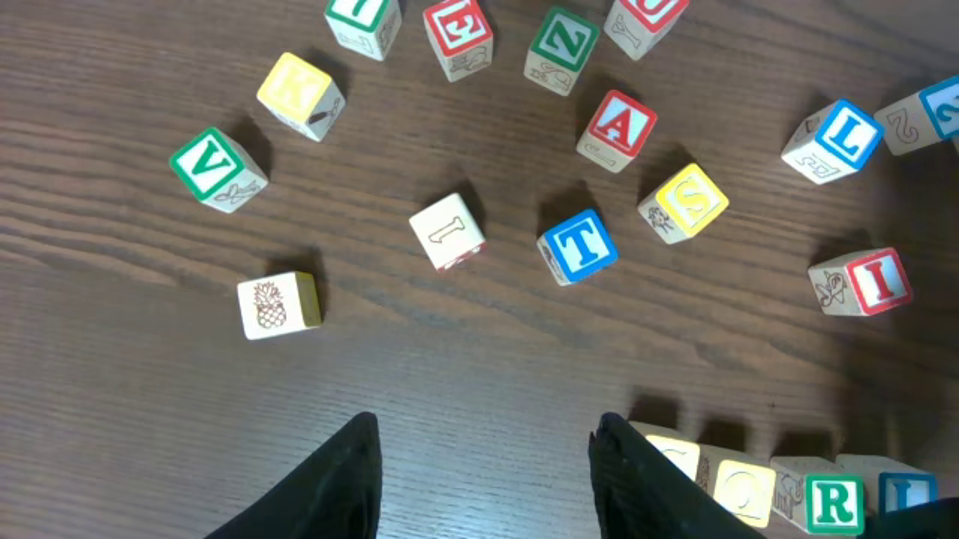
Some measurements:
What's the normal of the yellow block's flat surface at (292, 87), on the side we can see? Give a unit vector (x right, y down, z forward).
[0.00, -0.04, -1.00]
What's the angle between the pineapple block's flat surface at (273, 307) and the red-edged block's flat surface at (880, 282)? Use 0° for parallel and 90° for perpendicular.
1°
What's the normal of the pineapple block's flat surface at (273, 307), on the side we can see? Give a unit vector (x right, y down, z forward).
[0.03, -0.08, -1.00]
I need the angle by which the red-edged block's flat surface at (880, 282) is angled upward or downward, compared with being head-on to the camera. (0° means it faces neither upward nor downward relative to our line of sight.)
upward by 4°
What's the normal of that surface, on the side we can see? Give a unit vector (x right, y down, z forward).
[0.01, -0.07, -1.00]
